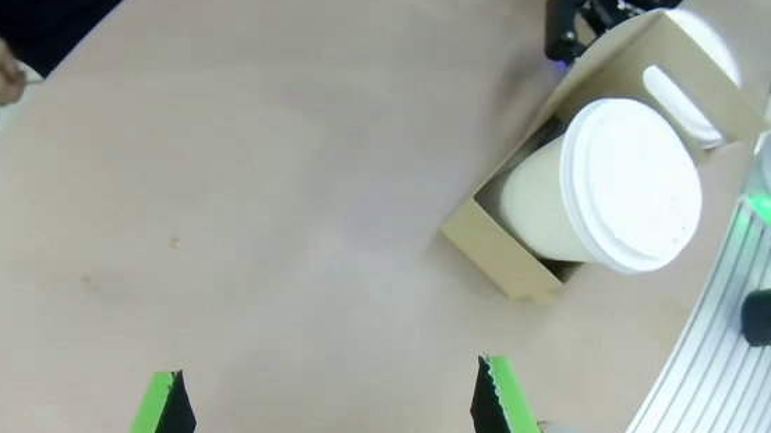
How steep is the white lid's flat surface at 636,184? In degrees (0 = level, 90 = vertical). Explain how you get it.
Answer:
Normal (right, down, forward): (0.13, -0.18, -0.98)
Up: (0.13, -0.24, -0.96)
Result: 4°
